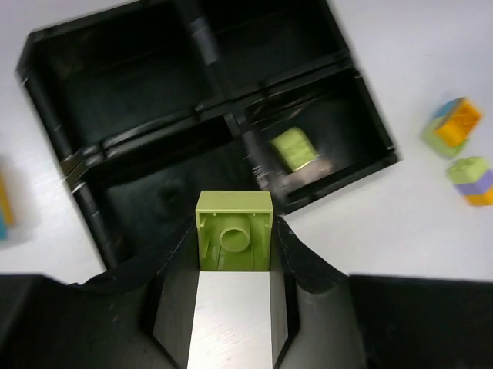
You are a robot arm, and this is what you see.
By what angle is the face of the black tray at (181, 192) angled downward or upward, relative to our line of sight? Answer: 3° upward
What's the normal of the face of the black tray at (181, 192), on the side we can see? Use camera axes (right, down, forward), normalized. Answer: (0.17, -0.08, -0.98)
